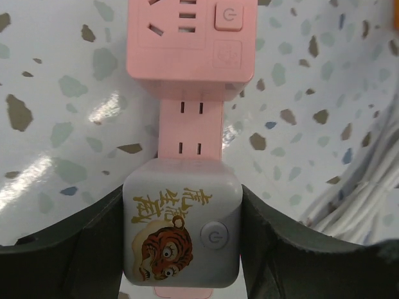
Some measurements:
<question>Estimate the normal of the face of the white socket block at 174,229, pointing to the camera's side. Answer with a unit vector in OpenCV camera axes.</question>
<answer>(0.04, 0.04, -1.00)</answer>
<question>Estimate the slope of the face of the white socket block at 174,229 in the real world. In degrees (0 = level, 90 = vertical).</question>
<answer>17 degrees</answer>
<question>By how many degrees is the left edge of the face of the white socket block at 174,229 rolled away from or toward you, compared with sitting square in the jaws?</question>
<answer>1 degree toward me</answer>
